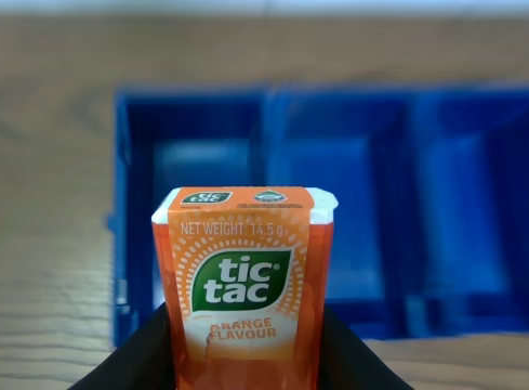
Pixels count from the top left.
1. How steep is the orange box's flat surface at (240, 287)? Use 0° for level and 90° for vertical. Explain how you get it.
Normal (right, down, forward): x=0.06, y=0.25, z=-0.97
Up: x=0.13, y=-0.20, z=-0.97
Result: 27°
